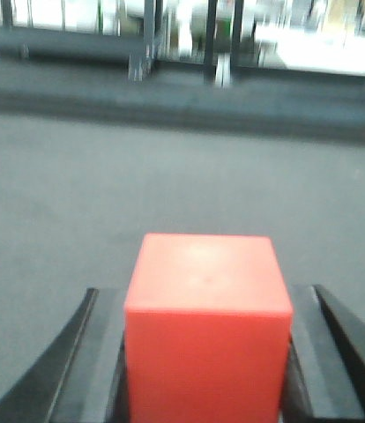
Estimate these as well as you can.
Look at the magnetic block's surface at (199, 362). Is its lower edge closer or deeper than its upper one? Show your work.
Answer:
Normal (right, down, forward): x=-0.01, y=0.39, z=-0.92
Result: deeper
